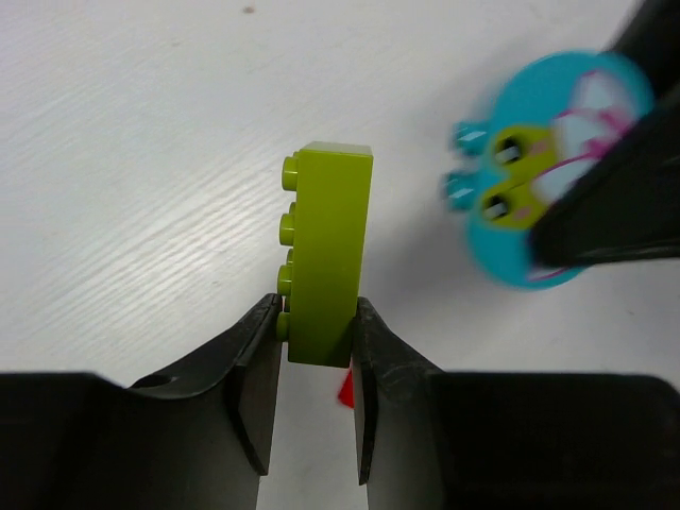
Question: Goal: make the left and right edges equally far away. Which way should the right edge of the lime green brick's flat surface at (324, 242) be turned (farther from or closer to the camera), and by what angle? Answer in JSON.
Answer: {"turn": "farther", "degrees": 6}

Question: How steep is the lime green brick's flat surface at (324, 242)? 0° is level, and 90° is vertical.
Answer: 28°

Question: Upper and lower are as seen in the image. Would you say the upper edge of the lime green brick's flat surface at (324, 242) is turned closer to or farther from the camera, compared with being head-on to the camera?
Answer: Closer

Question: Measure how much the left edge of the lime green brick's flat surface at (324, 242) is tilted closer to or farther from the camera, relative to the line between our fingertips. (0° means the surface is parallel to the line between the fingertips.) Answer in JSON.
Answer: {"direction": "farther", "degrees": 4}

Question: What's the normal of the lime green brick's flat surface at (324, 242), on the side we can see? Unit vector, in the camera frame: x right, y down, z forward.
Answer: [-0.06, 0.30, -0.95]

